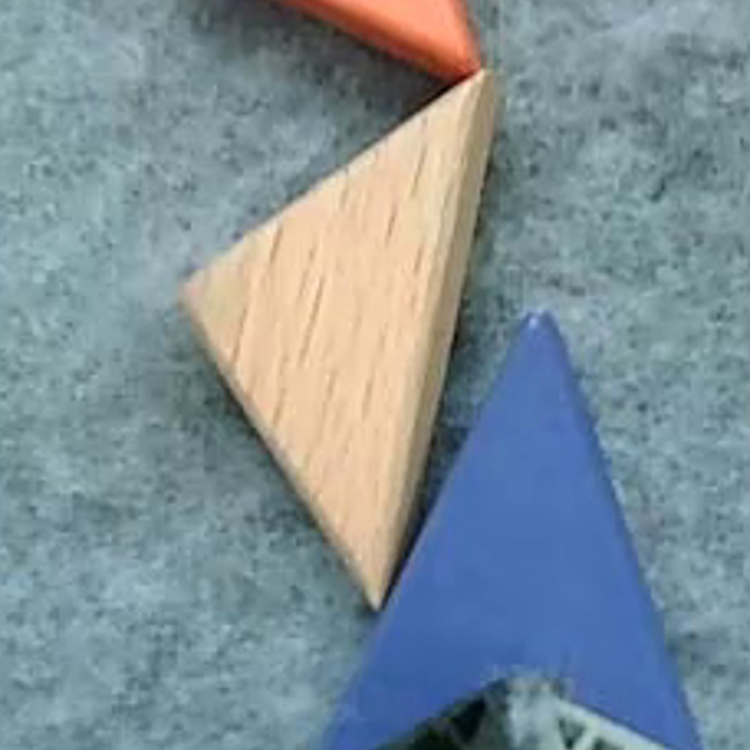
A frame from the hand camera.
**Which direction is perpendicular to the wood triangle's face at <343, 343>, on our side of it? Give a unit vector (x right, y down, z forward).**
x=-0.26, y=-0.14, z=-0.96

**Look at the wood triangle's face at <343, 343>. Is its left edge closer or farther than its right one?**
farther

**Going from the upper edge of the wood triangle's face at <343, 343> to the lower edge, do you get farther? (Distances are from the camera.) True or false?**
false

